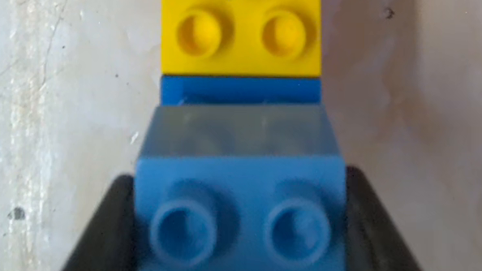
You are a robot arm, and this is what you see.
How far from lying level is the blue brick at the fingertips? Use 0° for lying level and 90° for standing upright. 3°
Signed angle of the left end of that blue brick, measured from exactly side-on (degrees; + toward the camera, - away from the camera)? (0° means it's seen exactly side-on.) -1
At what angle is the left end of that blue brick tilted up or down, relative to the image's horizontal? 1° up
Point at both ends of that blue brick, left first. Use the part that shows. (x=160, y=89) and (x=320, y=91)
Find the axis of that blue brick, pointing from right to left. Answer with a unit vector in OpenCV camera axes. [-1.00, -0.01, 0.01]
